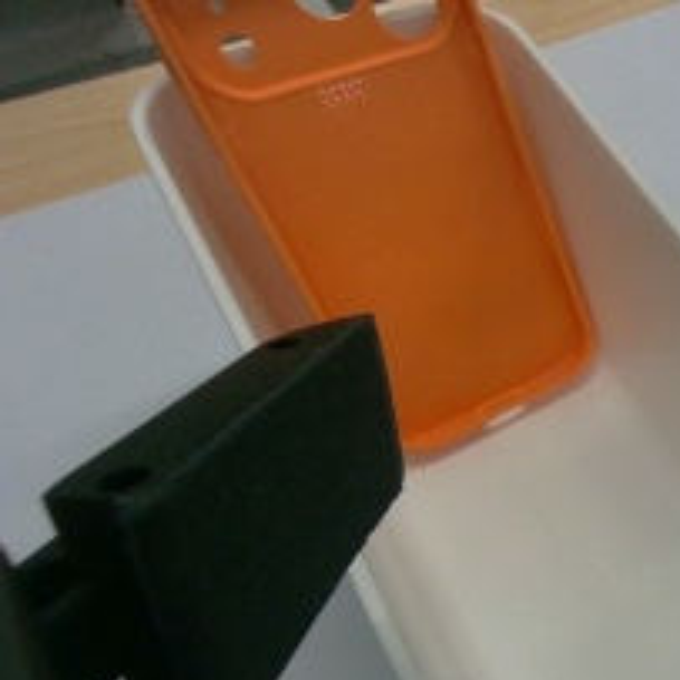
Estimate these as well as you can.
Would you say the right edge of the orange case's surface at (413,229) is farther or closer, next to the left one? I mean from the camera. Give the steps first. Normal (right, down, forward): [0.09, 0.27, -0.96]
Result: Farther
